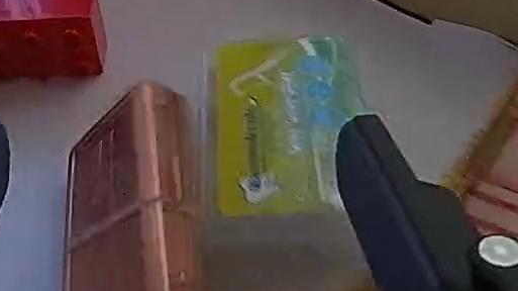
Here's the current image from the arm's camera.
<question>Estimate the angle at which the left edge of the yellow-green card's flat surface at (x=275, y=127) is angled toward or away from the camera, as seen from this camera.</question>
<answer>1° away from the camera.</answer>
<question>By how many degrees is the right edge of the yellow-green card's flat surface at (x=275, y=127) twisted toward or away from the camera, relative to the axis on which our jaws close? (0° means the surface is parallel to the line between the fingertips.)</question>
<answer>7° toward the camera.</answer>
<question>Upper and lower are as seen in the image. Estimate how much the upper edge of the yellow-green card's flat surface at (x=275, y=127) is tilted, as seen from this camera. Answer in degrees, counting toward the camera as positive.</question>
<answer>-40</answer>
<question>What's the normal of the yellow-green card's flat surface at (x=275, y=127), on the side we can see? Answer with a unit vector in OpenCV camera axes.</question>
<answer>x=-0.03, y=-0.63, z=-0.78</answer>
